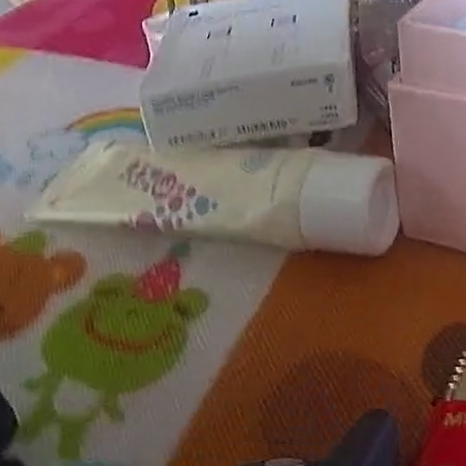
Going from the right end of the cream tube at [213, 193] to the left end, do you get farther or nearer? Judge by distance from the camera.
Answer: Farther.
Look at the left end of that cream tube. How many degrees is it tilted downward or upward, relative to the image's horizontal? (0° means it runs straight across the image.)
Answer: 4 degrees upward.
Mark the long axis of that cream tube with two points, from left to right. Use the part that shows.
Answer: [28, 182] and [400, 206]
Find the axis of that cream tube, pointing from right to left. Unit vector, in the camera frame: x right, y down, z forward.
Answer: [-0.80, -0.08, 0.60]
